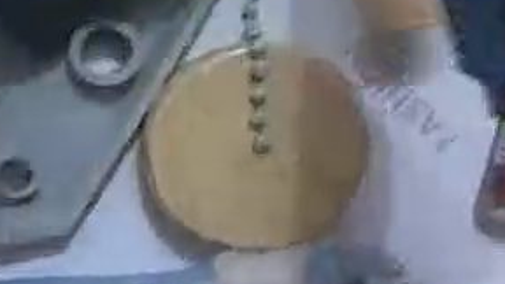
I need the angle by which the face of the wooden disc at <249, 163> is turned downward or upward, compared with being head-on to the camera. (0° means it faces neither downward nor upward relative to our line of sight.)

Downward by 4°

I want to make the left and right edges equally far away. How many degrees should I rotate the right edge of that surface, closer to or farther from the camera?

Turn it closer to the camera by 8°

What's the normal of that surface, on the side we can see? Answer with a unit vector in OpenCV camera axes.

[0.15, 0.04, -0.99]

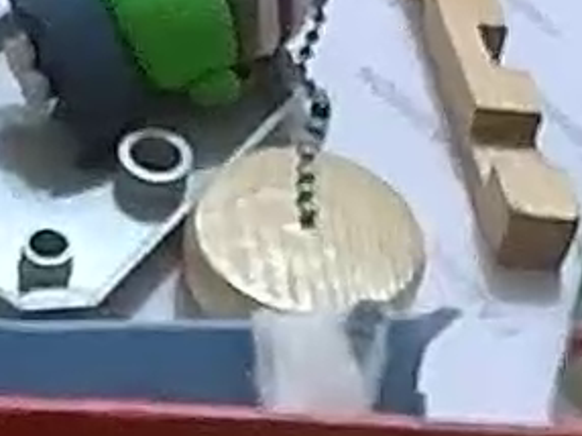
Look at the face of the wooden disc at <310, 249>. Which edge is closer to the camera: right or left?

The left edge

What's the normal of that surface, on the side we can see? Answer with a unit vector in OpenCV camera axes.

[0.16, -0.68, -0.72]

